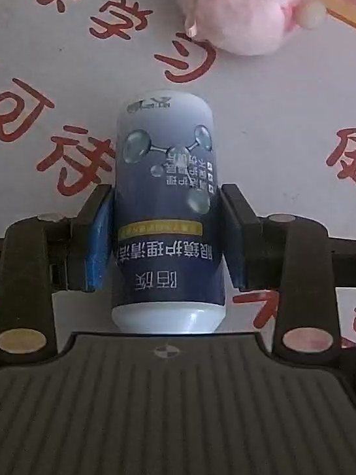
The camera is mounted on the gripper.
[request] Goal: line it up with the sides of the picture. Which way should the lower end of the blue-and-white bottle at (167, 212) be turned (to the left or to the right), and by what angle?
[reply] 0°
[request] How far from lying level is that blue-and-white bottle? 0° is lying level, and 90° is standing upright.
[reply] 3°
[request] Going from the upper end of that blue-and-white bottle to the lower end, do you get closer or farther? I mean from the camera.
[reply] closer
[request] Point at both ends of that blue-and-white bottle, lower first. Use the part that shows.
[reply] (167, 333) and (166, 91)
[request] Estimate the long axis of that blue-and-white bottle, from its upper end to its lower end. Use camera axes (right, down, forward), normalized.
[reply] [0.01, 0.97, -0.25]
